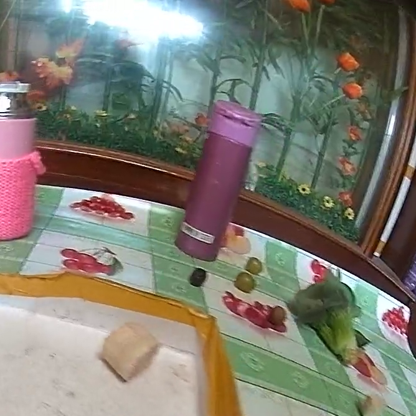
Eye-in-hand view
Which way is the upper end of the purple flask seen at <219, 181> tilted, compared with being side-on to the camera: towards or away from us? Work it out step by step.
Ends: upper <244, 107>; lower <190, 255>
Axis, lower to upper (right, down, forward): x=0.38, y=-0.90, z=-0.21
Result: towards us
